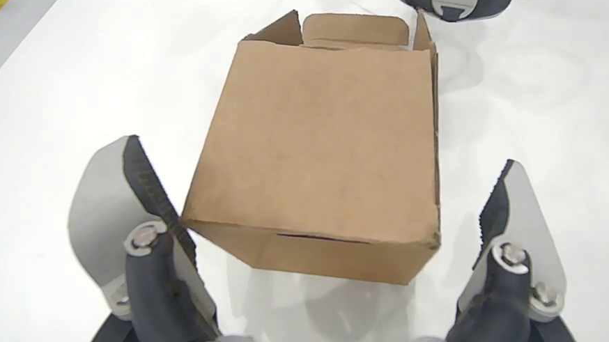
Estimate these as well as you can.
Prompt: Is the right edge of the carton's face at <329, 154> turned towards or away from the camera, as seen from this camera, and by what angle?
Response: 4° towards

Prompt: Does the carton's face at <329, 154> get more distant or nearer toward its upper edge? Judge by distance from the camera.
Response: more distant

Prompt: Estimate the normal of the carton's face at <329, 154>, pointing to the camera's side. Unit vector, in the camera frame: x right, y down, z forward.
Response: [-0.12, -0.43, -0.89]

